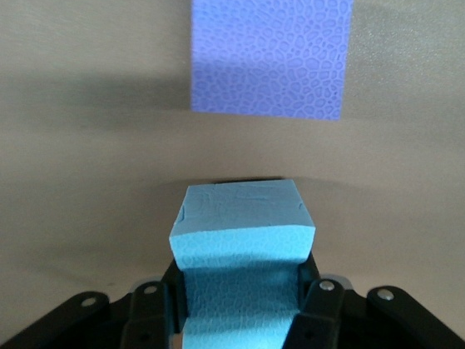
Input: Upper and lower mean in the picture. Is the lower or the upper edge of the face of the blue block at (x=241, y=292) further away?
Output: Lower
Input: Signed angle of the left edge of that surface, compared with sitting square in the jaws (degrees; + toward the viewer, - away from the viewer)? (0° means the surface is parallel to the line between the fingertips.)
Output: 5
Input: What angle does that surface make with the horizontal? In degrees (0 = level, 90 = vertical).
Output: 9 deg
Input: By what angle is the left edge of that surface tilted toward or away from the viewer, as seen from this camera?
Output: 2 deg toward
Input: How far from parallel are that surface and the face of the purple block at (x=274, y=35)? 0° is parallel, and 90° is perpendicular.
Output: 8 deg
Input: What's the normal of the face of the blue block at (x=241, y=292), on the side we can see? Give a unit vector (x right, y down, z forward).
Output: x=-0.01, y=0.16, z=-0.99
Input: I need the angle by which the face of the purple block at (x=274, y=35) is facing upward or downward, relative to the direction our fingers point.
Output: 4 deg down
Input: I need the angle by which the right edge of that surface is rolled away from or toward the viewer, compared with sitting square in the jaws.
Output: 1 deg away
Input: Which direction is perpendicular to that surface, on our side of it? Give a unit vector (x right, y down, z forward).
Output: x=-0.08, y=0.26, z=-0.96
